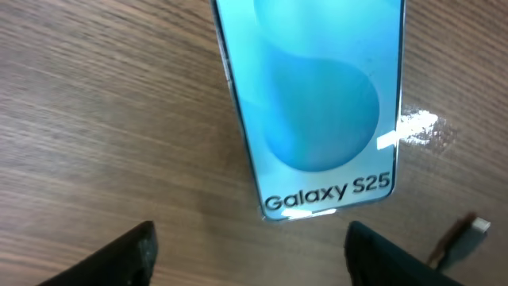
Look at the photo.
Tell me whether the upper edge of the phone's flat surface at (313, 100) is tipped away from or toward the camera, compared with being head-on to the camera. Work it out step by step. Normal (right, down, forward): (0.09, 0.41, -0.91)
Result: toward
